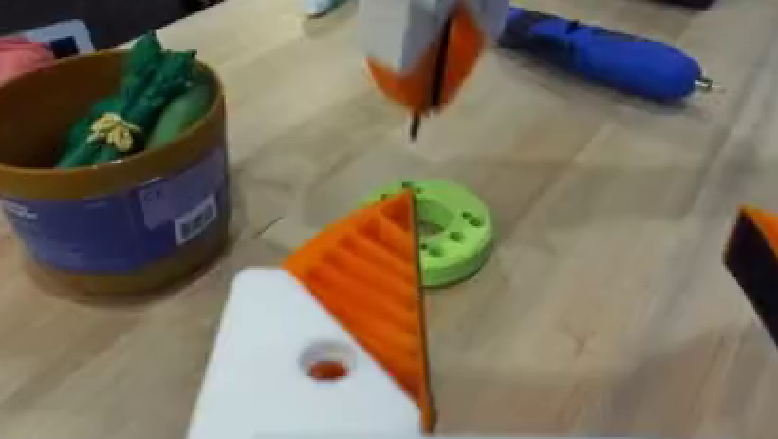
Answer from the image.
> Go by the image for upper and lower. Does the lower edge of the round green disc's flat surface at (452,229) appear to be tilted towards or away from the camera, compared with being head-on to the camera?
Towards the camera
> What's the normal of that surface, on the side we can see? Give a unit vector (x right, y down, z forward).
x=-0.01, y=-0.77, z=-0.63
